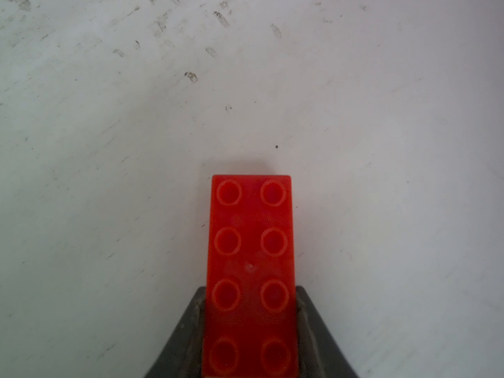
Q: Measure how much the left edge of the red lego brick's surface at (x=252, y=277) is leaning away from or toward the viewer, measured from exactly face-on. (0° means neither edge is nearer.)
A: 1 degree away from the viewer
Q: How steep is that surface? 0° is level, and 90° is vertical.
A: 4 degrees
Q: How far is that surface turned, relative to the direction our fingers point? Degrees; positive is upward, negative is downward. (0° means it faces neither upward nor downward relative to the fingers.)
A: 43
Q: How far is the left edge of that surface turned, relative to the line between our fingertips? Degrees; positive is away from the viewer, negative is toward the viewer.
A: 1
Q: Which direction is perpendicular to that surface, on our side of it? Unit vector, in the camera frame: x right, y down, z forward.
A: (-0.02, -0.19, -0.98)
